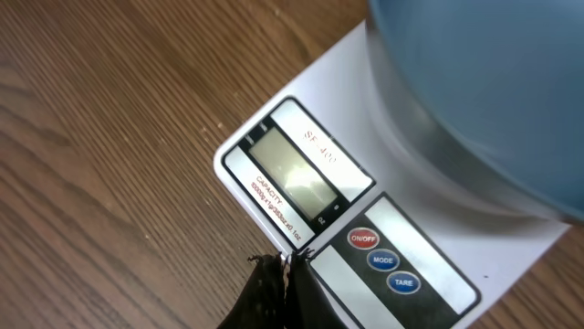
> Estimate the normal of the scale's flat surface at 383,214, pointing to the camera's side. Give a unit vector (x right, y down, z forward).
[-0.12, -0.13, -0.98]
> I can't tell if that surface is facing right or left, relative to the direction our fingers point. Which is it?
left
